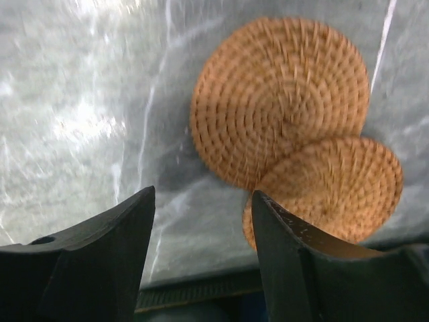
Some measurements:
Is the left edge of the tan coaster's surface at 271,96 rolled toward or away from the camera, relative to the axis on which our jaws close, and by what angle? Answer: 6° toward
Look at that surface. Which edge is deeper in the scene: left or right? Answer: Right
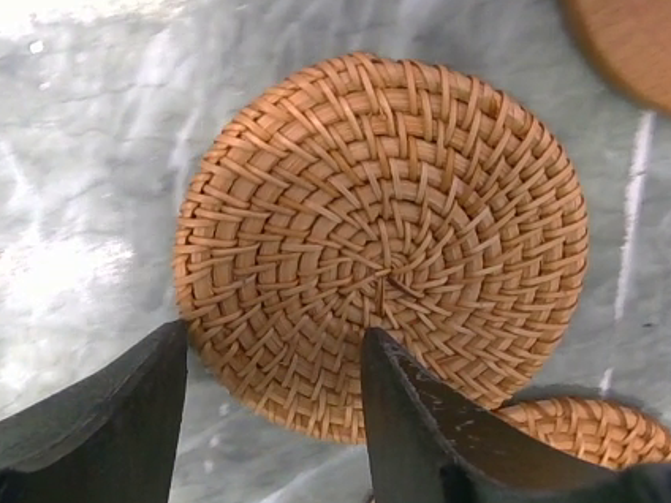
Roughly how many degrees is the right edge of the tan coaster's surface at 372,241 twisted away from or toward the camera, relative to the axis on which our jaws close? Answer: 4° away
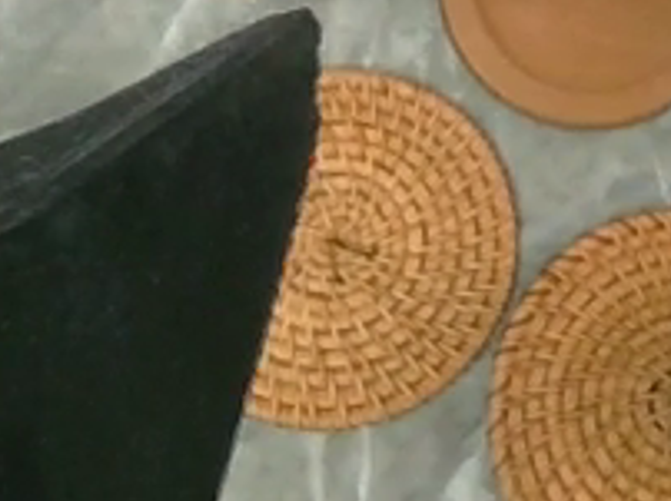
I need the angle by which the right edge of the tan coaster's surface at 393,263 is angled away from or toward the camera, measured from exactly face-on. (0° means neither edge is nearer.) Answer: 3° toward
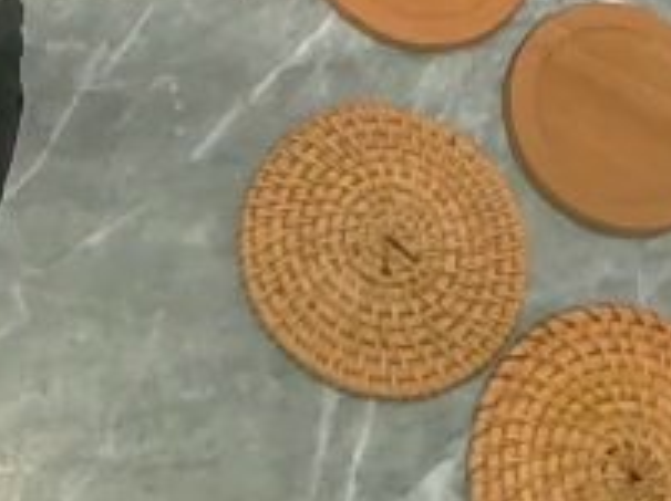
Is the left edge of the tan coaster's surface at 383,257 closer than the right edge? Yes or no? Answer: Yes
